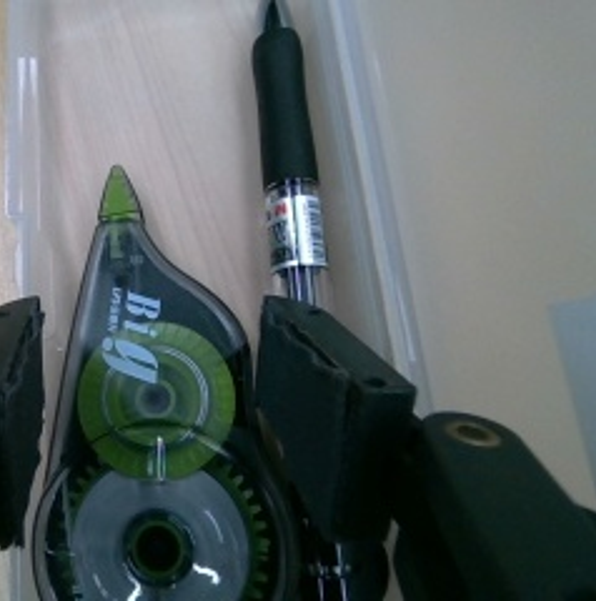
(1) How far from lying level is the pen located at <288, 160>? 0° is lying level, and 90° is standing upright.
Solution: 1°
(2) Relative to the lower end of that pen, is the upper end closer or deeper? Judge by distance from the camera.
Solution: Deeper
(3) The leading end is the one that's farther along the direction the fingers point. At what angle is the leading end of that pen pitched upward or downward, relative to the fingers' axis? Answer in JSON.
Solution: {"direction": "up", "degrees": 59}
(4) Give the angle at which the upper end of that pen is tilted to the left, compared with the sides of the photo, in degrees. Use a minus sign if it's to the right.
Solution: 6
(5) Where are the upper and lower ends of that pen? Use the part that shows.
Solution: <272, 0> and <302, 305>
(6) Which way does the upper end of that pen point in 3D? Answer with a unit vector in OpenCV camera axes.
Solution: [-0.08, -0.98, 0.20]
